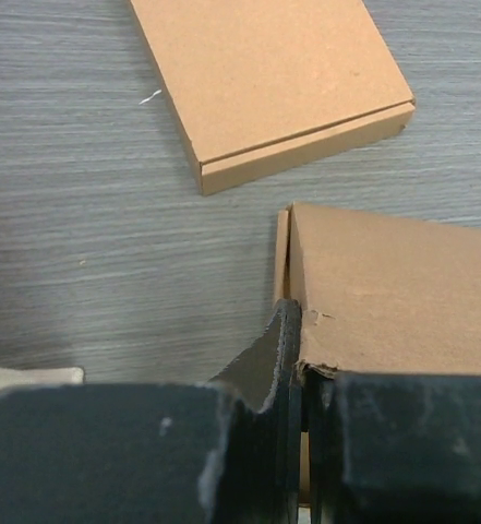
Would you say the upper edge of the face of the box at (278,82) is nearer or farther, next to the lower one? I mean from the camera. farther
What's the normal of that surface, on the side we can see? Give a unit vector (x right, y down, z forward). (0.03, -0.26, -0.96)
